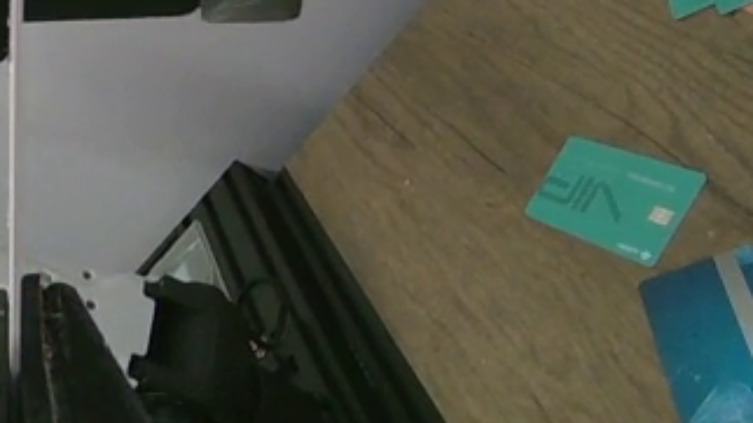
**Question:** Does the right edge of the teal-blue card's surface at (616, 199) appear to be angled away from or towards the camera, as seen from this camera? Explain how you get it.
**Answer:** Normal (right, down, forward): [-0.67, -0.44, -0.60]
Result: Towards.

